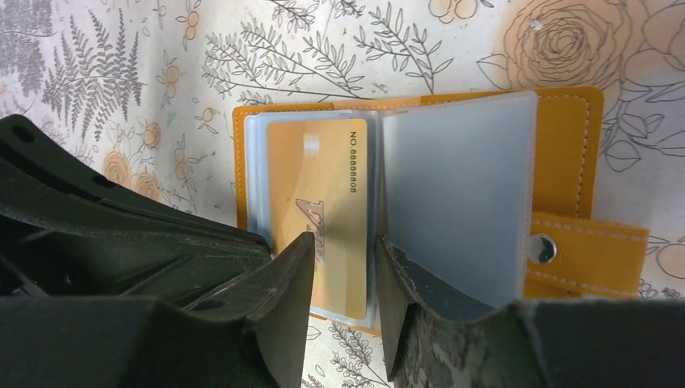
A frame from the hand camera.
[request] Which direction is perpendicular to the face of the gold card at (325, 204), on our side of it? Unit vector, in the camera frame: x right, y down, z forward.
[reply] (-0.53, 0.14, -0.84)
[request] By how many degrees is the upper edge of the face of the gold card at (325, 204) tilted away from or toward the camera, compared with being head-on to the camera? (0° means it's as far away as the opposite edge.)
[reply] 12° toward
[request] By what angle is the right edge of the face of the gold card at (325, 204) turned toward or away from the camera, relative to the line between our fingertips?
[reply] 31° toward
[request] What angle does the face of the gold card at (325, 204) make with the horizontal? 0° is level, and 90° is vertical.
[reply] 5°
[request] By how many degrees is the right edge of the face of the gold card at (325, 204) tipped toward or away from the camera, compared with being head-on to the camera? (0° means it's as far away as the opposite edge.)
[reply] 35° toward
